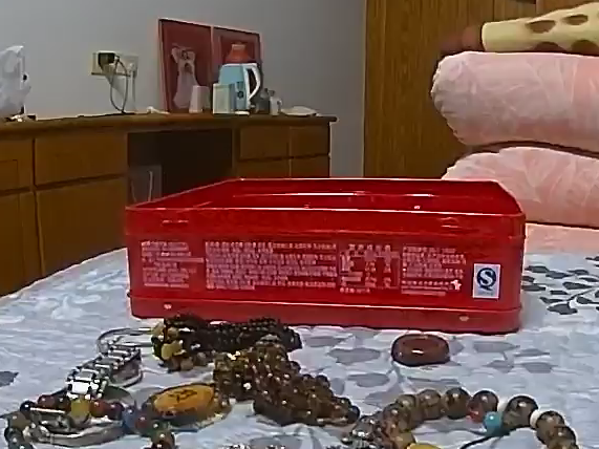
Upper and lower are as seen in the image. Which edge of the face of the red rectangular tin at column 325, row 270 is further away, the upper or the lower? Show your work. Normal (right, down, forward): (-0.22, 0.13, -0.97)
Result: The lower edge.
